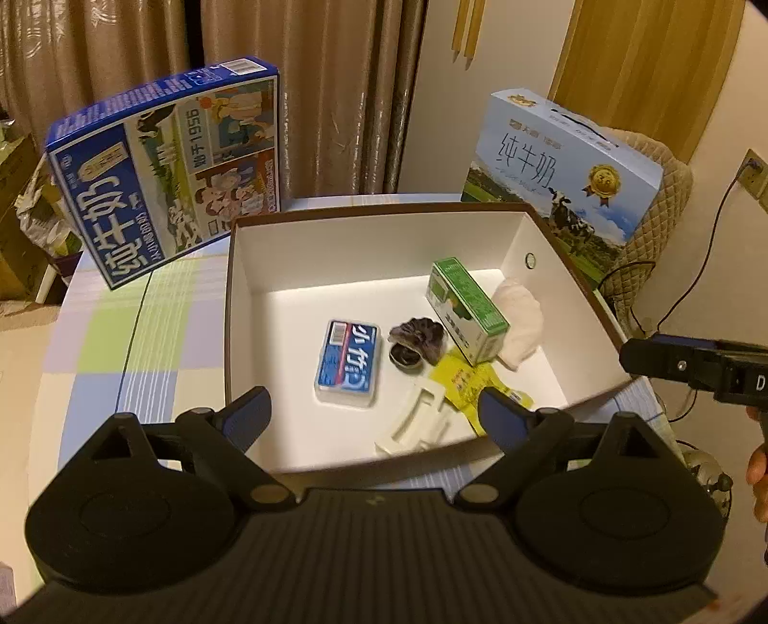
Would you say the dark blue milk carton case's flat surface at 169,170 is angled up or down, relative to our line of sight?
down
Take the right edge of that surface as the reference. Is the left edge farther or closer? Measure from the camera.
closer
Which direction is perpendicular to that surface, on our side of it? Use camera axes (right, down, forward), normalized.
[0.63, 0.67, -0.39]
